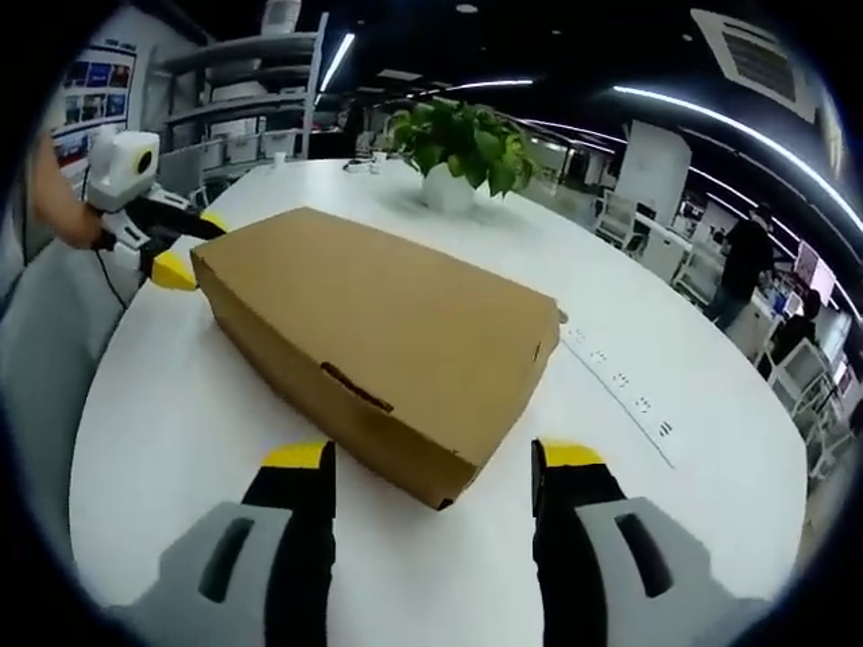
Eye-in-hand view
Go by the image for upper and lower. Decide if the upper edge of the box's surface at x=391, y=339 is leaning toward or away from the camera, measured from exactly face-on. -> away
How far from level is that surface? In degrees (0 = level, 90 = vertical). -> 0 degrees
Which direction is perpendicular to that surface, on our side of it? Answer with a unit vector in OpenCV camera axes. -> (0.14, -0.78, -0.60)
